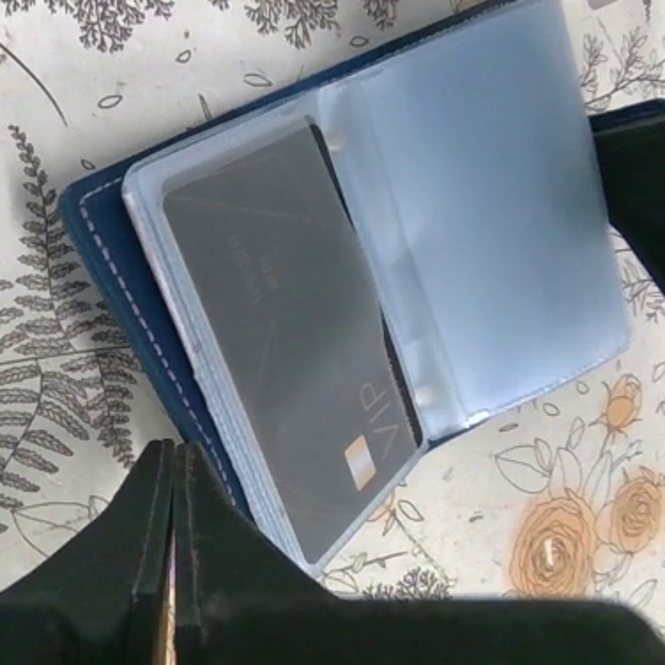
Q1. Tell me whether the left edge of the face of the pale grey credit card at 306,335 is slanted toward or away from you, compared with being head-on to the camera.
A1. toward me

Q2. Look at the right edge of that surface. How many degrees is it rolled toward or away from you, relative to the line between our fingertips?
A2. away from me by 36°

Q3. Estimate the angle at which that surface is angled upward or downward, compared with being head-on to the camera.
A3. upward by 1°

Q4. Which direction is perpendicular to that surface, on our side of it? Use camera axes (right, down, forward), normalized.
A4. (0.73, -0.01, -0.68)

